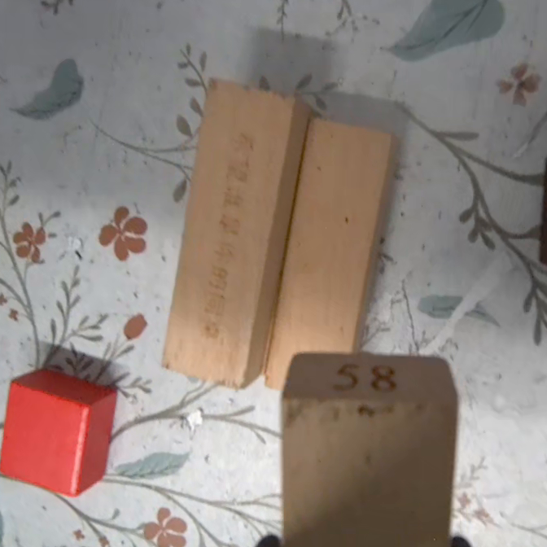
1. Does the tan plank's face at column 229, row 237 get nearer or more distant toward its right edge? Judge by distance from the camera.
Nearer
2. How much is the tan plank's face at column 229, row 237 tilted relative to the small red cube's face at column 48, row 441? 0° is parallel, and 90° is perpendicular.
1 degree
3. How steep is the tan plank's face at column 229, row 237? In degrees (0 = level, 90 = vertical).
1 degree
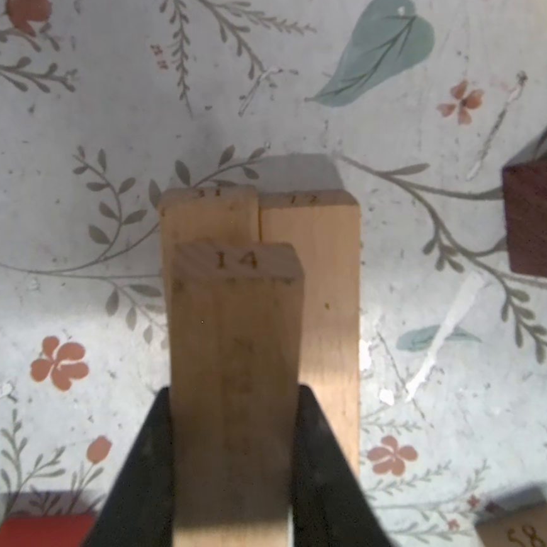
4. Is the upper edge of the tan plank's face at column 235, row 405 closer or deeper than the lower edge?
Closer
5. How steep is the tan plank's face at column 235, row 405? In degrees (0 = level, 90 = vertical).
3 degrees
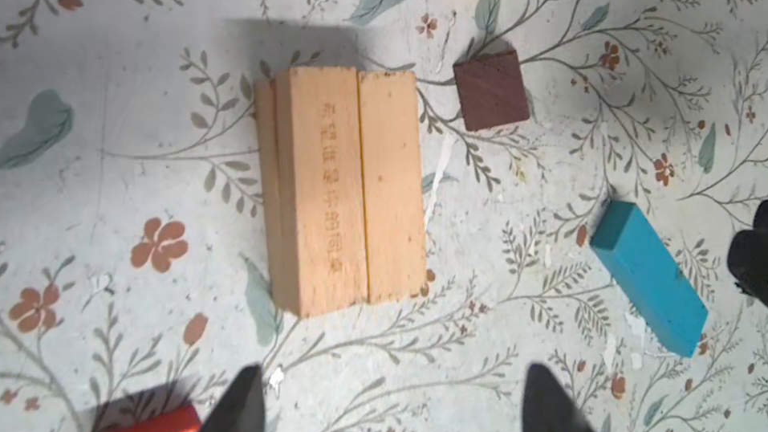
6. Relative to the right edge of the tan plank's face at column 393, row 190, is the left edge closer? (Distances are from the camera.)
Yes
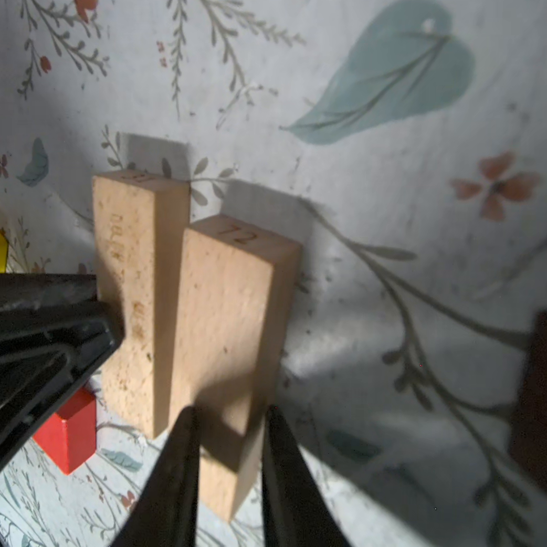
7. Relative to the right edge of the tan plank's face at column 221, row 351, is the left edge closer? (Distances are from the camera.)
No
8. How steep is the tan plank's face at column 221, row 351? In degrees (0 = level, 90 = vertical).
2 degrees
